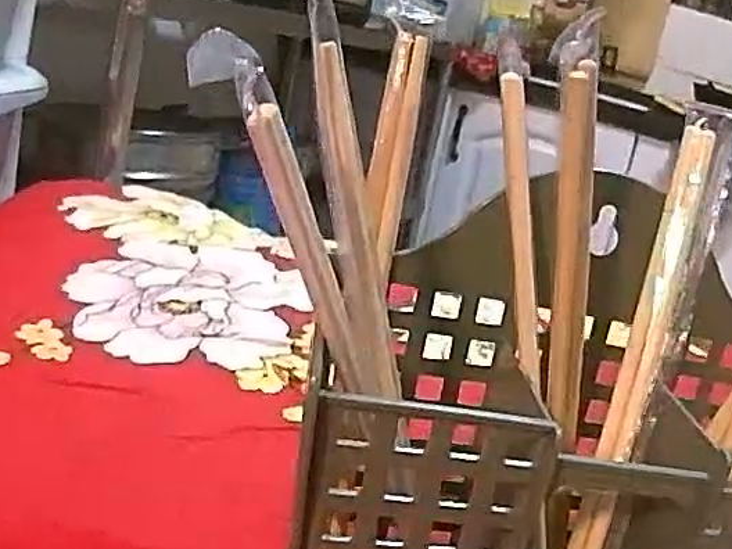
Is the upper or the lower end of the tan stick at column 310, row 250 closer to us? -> upper
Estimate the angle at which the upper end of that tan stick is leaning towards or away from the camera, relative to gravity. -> towards by 19°
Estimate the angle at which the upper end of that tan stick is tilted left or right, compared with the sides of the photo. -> left by 20°
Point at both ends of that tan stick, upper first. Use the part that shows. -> column 259, row 105 and column 362, row 396
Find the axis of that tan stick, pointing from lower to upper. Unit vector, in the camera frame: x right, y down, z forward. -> (-0.25, -0.79, -0.55)
